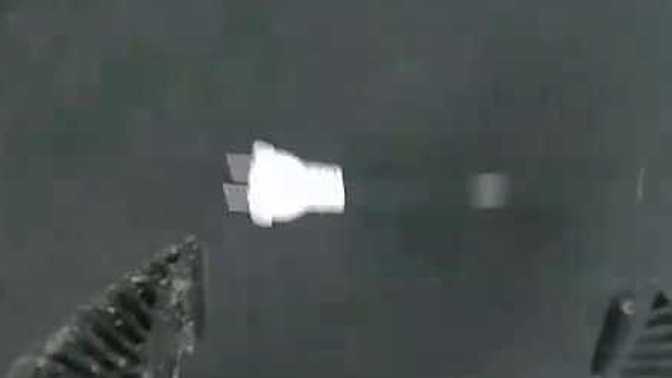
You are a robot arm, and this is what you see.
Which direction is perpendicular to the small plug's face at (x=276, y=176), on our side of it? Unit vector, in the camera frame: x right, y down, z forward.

[0.39, 0.21, -0.90]

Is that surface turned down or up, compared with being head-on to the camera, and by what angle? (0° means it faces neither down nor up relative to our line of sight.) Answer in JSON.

{"direction": "down", "degrees": 11}

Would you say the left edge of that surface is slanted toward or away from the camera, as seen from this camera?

Toward

